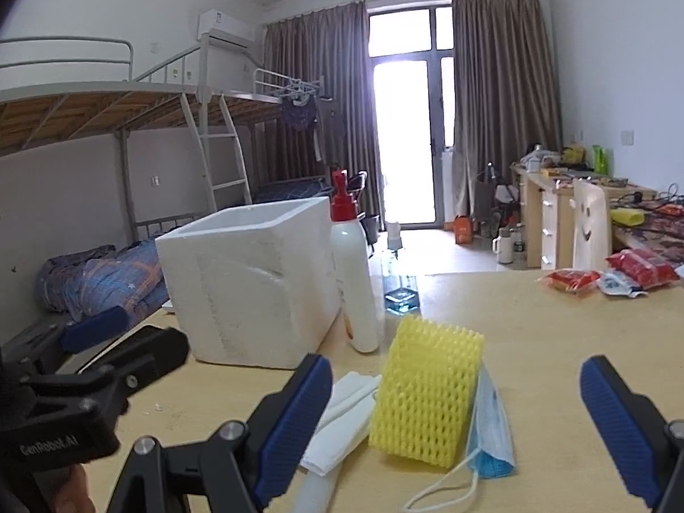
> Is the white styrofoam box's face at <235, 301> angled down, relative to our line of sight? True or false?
true
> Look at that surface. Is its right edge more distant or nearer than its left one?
nearer
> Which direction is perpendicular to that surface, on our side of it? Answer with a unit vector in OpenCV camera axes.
(-0.25, 0.32, -0.91)
